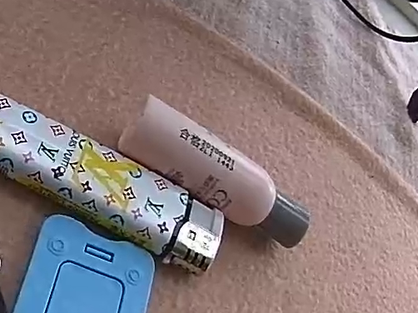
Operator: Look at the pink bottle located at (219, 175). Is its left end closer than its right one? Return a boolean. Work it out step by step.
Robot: Ends: left (131, 117); right (304, 235)
Axis, right to left (right, down, forward): (-0.79, -0.50, -0.36)
Result: True
